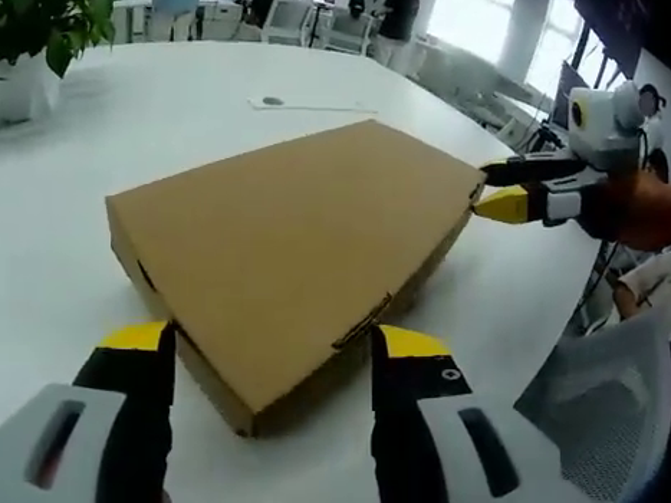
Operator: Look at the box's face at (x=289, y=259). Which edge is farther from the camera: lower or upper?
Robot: The upper edge
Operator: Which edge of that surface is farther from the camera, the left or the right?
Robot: The right edge
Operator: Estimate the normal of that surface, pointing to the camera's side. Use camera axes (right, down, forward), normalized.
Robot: [0.23, -0.68, -0.70]
